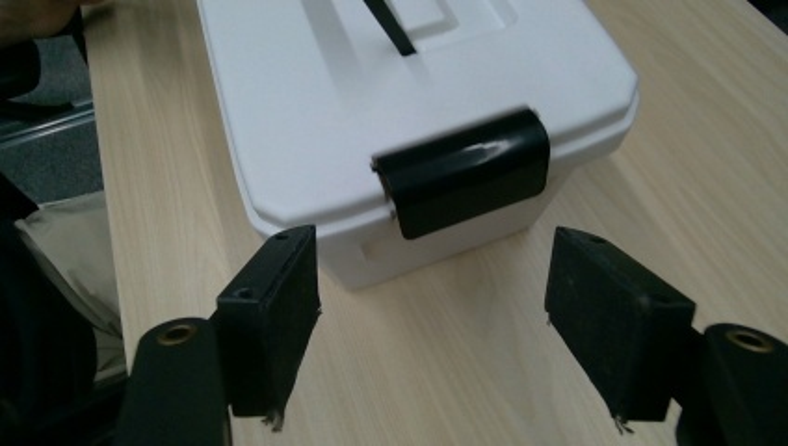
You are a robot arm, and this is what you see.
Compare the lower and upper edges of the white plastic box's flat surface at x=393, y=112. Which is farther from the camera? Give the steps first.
Normal (right, down, forward): (-0.05, -0.39, -0.92)
Result: the upper edge
